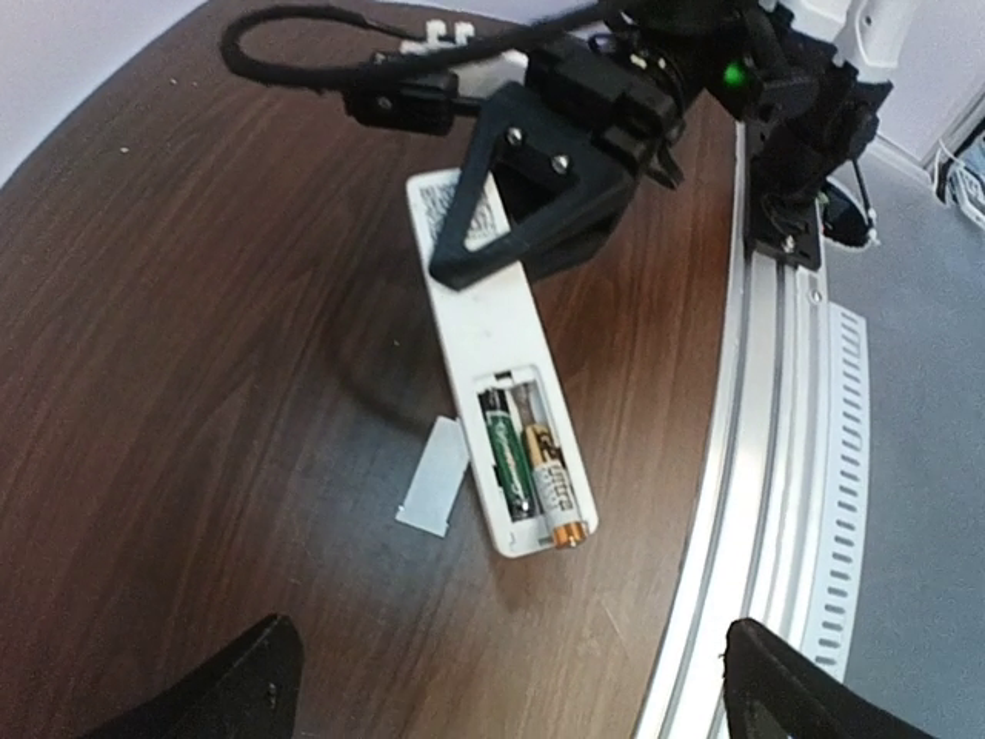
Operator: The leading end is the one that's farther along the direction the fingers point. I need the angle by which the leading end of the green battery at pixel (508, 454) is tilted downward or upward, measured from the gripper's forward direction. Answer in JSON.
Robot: {"direction": "up", "degrees": 52}
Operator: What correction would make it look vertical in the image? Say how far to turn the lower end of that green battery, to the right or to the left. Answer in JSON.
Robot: {"turn": "left", "degrees": 17}
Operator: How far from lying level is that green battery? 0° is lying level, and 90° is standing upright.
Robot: 9°
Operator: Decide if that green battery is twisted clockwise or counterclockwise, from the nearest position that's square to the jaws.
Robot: CCW
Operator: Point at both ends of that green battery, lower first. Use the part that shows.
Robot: (527, 517) and (489, 390)
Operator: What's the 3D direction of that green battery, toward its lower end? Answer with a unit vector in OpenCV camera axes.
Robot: [0.28, 0.92, -0.26]
